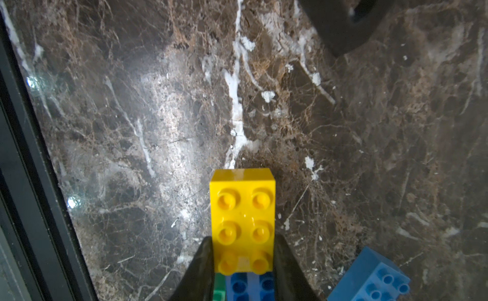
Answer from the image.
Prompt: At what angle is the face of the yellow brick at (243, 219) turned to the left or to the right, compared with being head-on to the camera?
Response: 3 degrees to the right

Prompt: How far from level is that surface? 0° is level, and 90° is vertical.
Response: 3 degrees

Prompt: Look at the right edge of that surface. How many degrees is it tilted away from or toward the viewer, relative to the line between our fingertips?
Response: 3 degrees away from the viewer

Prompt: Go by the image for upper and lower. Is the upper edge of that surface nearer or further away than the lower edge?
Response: nearer

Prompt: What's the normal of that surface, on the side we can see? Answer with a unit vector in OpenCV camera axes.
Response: (0.05, 0.15, -0.99)

